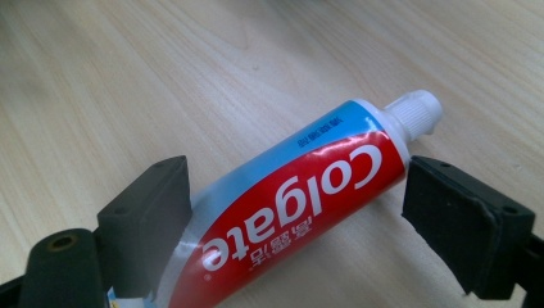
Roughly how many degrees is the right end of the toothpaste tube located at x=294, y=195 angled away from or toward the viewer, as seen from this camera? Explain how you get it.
Ends: right x=430, y=92; left x=153, y=299
Axis, left to right (right, down, forward): (0.81, -0.59, 0.05)
Result: Away by 2 degrees
